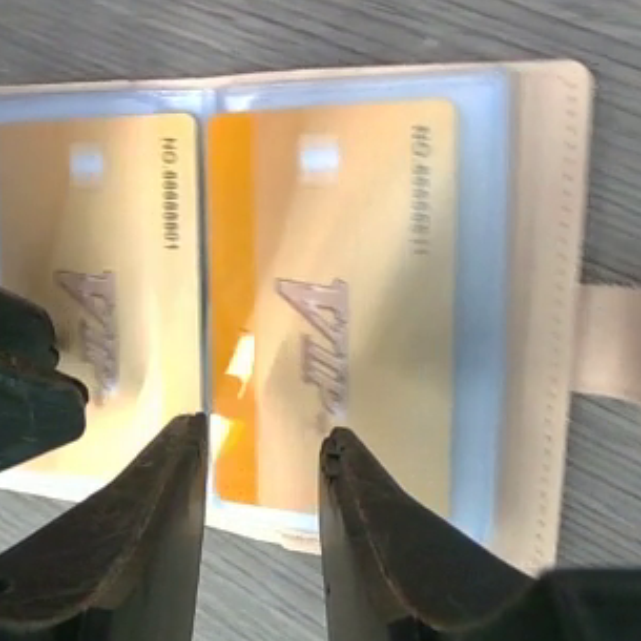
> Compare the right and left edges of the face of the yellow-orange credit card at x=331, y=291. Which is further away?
the left edge
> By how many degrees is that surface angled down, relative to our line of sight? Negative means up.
6
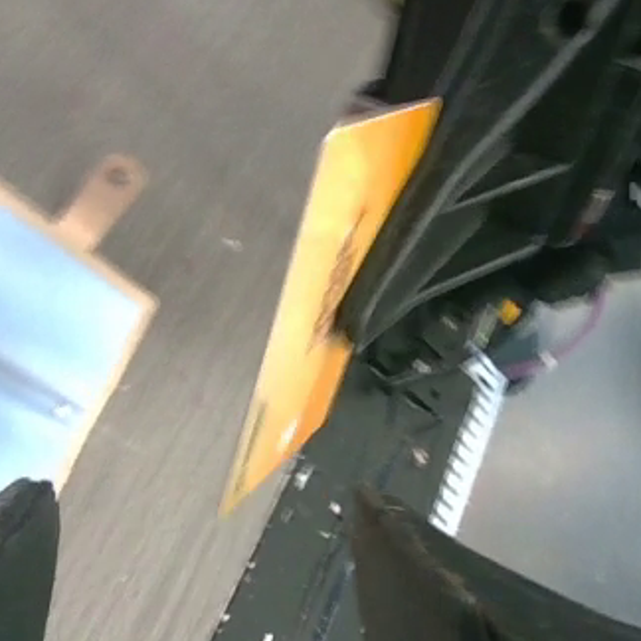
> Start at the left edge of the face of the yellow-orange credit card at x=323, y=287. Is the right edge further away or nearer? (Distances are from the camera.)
further away
